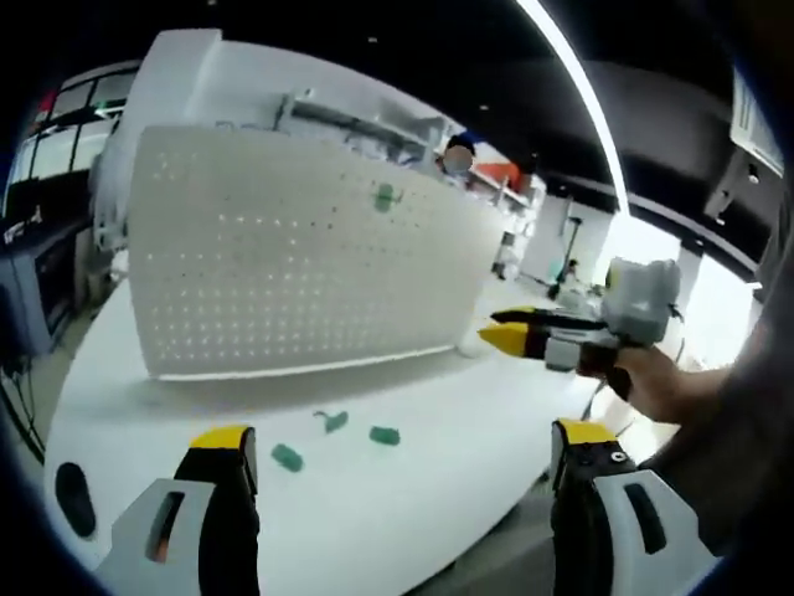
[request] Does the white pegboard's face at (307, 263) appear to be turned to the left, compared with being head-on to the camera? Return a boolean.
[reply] False
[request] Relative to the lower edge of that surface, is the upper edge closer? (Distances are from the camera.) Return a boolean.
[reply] True
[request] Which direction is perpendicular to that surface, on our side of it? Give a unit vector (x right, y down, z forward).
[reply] x=0.55, y=0.42, z=-0.72
